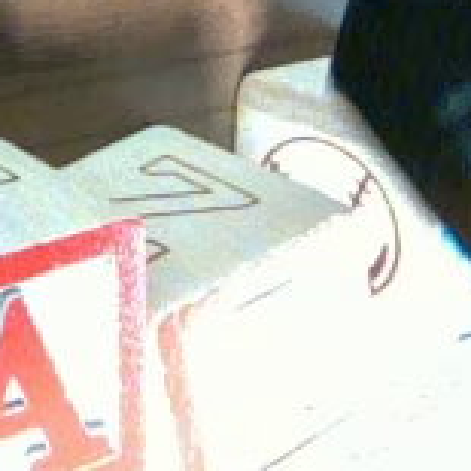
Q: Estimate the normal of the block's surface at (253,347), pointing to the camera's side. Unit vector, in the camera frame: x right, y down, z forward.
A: [0.72, 0.29, -0.63]
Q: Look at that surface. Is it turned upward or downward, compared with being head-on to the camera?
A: Down.
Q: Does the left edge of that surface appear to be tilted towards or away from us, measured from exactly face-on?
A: Towards.
